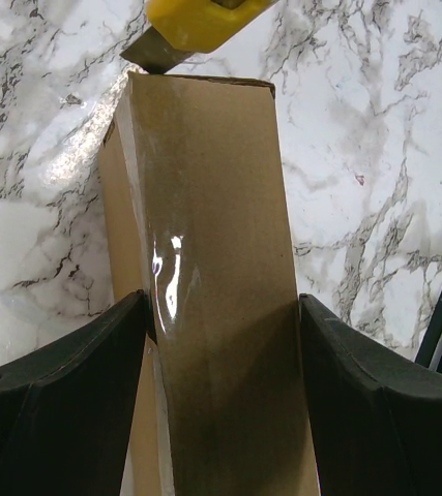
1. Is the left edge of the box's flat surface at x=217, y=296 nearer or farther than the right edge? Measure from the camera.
Nearer
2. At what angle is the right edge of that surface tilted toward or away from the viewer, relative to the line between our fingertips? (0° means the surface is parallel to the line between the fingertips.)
27 degrees away
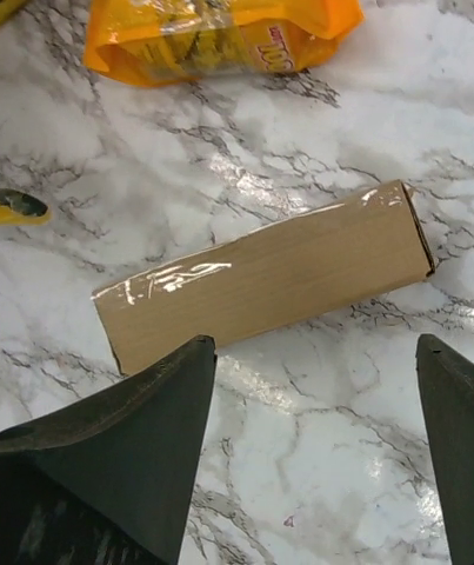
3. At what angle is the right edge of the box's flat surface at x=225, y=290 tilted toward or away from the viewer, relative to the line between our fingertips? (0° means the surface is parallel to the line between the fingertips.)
6 degrees toward
